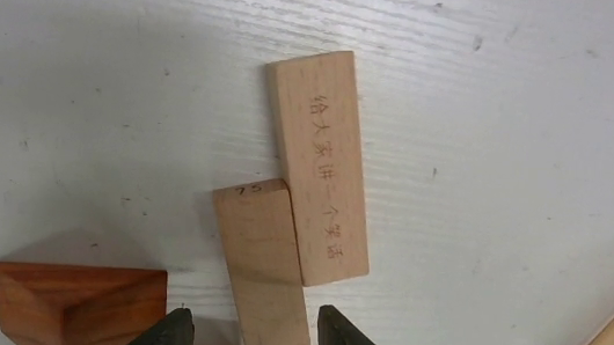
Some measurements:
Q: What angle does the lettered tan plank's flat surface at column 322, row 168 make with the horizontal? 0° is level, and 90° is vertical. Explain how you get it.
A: Normal (right, down, forward): [0.15, 0.27, -0.95]
Up: [0.22, 0.24, -0.94]
Result: 5 deg
